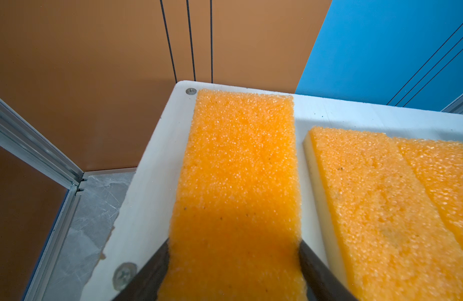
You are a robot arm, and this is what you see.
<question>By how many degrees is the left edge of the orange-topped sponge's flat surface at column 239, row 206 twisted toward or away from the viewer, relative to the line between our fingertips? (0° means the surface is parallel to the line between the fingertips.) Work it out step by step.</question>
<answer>Normal (right, down, forward): [-0.01, -0.41, -0.91]
Line between the fingertips: [1.00, 0.00, 0.00]
Result: 0°</answer>
